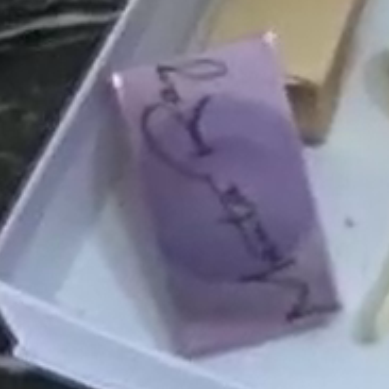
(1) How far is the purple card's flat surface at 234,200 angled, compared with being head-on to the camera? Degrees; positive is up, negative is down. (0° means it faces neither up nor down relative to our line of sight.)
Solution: 0
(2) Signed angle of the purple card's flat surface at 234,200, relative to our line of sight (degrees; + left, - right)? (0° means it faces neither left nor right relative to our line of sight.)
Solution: 0
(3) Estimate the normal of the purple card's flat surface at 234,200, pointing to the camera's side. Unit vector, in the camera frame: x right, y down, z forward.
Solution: (-0.04, 0.00, -1.00)
